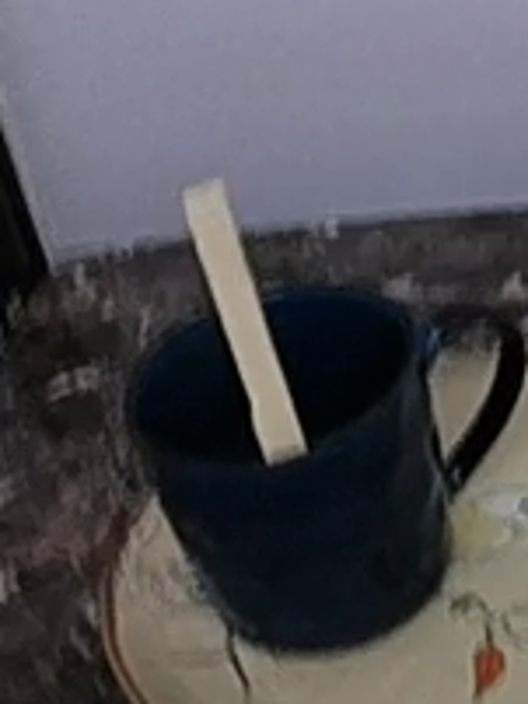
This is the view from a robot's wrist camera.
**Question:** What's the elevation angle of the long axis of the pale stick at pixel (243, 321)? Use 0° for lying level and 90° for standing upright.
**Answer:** 44°

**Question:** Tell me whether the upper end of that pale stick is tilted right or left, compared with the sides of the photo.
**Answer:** left

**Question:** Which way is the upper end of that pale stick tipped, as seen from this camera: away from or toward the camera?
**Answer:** away from the camera

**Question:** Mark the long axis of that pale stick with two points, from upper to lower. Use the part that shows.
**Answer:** (199, 184) and (290, 458)

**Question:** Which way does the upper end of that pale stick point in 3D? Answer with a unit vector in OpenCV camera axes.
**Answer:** [-0.32, -0.92, 0.21]

